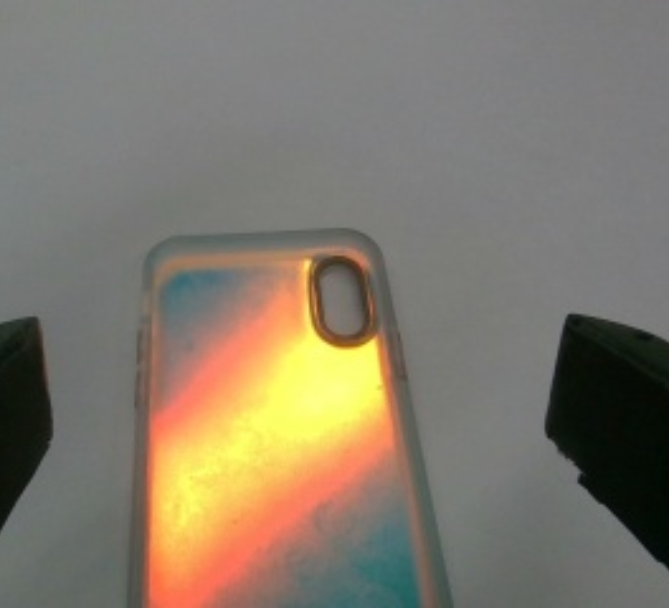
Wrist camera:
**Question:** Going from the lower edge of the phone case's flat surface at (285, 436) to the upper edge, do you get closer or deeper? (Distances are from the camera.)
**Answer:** Deeper.

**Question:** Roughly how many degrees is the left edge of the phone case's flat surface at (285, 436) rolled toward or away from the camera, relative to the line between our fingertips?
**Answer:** 1 degree toward.

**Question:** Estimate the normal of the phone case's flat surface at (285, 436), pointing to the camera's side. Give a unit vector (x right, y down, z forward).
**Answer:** (0.16, -0.49, -0.86)

